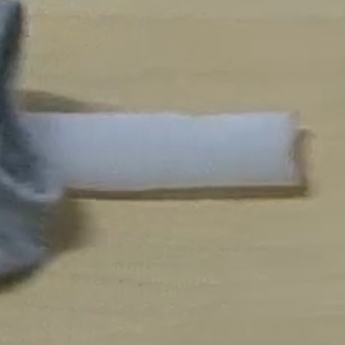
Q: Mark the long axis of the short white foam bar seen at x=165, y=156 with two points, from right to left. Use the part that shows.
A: x=307, y=155 and x=23, y=152
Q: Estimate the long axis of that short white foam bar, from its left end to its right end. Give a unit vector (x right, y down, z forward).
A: [0.98, 0.00, -0.20]
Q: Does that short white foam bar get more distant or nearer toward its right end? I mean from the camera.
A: nearer
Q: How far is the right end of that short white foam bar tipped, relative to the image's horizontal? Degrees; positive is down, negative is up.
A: 1
